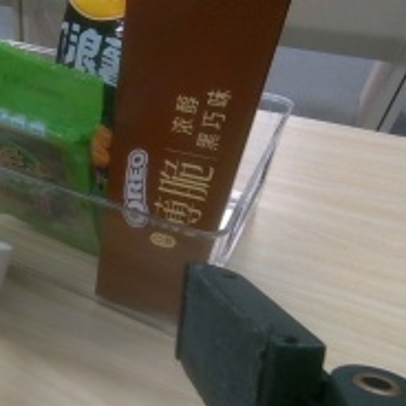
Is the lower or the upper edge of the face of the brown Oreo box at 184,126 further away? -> Lower.
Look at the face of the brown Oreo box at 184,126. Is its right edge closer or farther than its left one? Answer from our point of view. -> Closer.
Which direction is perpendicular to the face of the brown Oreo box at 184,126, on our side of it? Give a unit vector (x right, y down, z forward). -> (-0.19, 0.53, -0.82)
